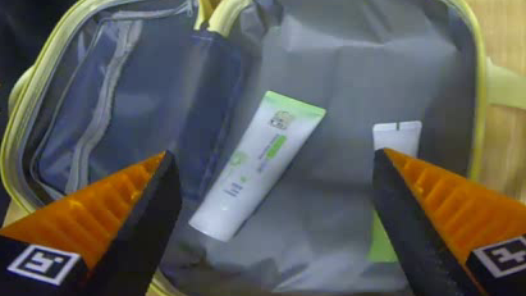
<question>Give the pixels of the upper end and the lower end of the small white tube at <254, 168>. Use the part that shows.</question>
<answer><298, 98> and <208, 235></answer>
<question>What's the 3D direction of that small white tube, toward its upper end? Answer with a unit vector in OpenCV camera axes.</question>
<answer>(0.48, -0.88, -0.01)</answer>
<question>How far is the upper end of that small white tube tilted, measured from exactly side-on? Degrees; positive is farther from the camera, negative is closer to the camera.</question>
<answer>-4</answer>
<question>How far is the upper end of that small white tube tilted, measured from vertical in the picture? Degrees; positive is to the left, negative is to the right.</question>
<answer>-33</answer>
